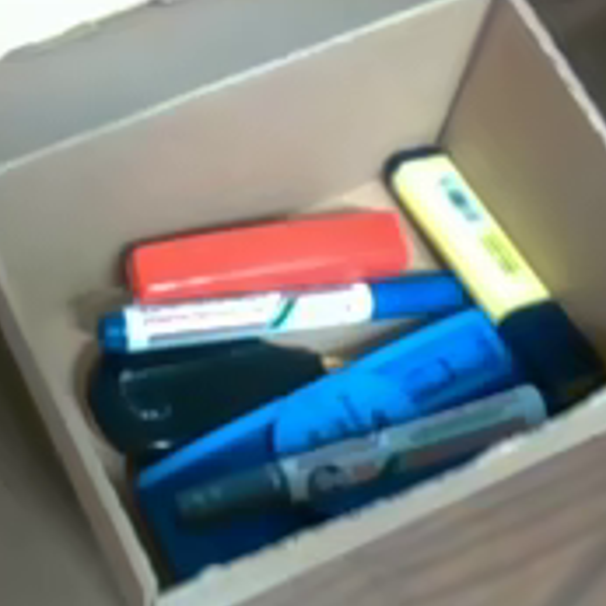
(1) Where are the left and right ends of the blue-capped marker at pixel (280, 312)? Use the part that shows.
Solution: (99, 334) and (467, 290)
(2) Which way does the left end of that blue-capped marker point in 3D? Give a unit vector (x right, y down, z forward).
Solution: [-0.92, 0.10, -0.39]
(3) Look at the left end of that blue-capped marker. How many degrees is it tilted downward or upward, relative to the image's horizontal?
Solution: down by 7 deg
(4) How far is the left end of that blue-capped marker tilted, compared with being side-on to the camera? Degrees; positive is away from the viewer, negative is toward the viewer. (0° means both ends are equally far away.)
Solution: -22
